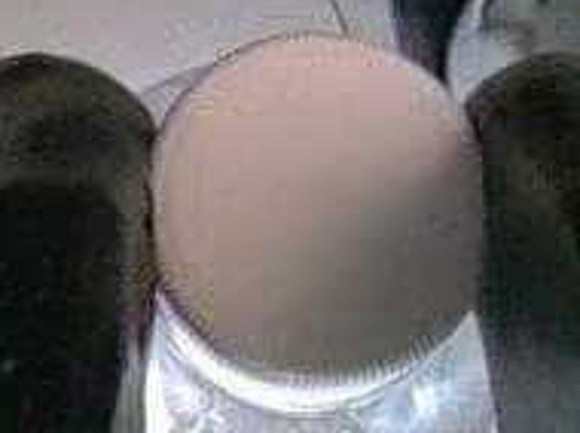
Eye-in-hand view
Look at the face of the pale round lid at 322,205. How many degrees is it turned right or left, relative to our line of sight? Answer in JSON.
{"direction": "right", "degrees": 5}
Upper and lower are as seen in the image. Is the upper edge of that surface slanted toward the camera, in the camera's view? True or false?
false
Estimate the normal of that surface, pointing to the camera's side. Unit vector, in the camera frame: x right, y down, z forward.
(0.07, -0.26, -0.96)
